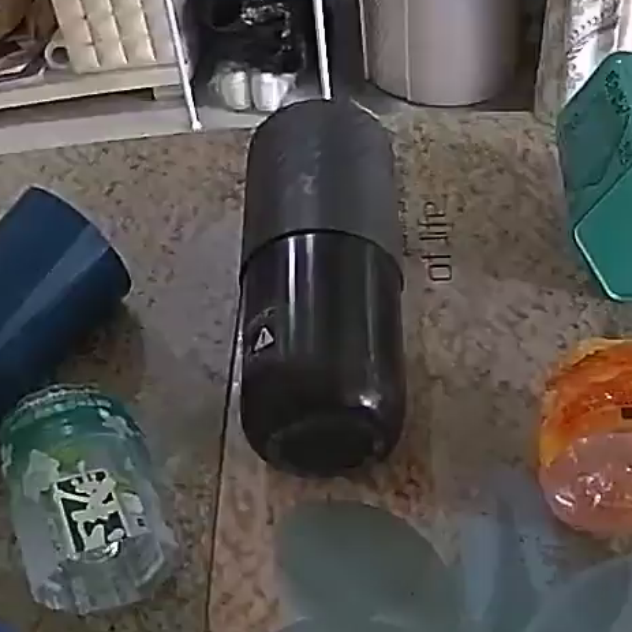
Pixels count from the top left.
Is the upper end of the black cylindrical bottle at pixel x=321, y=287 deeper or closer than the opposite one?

Deeper.

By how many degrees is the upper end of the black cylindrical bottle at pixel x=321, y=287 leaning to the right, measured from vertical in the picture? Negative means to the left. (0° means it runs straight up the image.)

0

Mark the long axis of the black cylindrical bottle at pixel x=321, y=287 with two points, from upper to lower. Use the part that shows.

x=320, y=100 and x=323, y=475

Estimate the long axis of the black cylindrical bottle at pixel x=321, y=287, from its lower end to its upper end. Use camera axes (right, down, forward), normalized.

x=-0.01, y=-0.84, z=0.55

